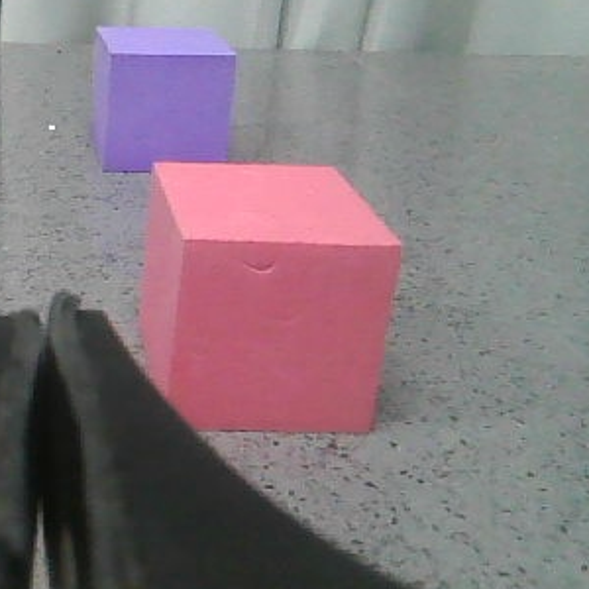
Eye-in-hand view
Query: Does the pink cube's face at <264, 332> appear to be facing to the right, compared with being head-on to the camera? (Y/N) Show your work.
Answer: Normal (right, down, forward): (0.20, 0.50, -0.85)
Result: Y
